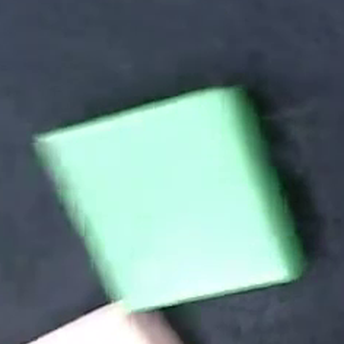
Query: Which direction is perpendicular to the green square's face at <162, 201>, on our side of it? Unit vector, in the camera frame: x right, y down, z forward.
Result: (-0.43, 0.26, -0.86)
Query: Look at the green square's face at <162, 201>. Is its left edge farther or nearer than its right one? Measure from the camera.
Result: Farther
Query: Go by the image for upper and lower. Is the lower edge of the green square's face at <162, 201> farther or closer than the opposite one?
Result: Farther
